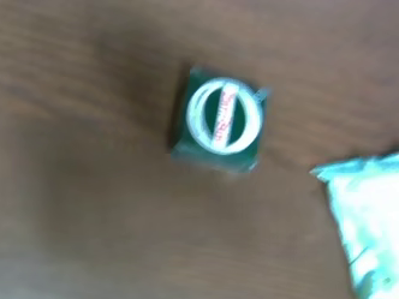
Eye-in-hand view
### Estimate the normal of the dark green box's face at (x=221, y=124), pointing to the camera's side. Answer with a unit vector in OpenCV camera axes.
(0.34, -0.29, -0.89)

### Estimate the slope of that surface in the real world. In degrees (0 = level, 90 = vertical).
1 deg

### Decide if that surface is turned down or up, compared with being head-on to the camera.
up

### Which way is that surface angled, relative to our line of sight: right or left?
right

